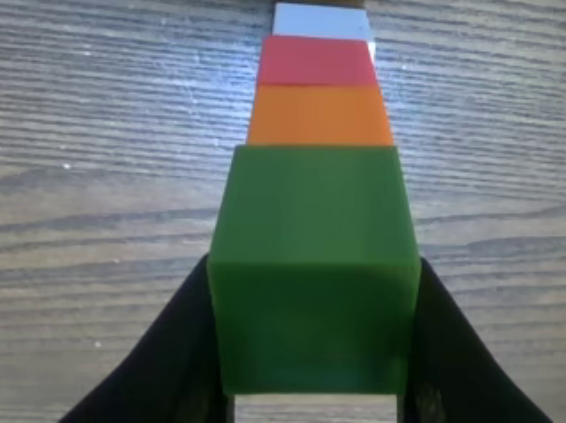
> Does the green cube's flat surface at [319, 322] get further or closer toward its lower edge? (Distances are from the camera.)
Further.
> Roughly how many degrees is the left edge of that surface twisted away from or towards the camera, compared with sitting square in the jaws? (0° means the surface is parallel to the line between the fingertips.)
1 deg towards the camera.
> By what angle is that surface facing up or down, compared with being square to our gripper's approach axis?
8 deg up.
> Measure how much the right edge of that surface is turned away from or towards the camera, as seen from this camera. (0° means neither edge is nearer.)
0 deg.
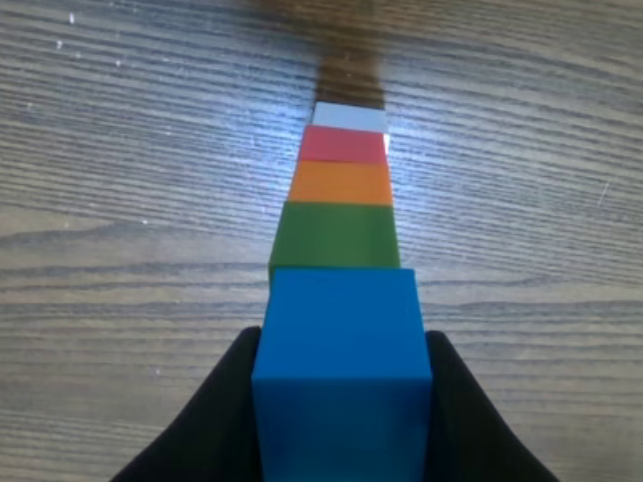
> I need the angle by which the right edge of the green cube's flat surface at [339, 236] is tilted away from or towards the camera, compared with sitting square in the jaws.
4 deg away from the camera.
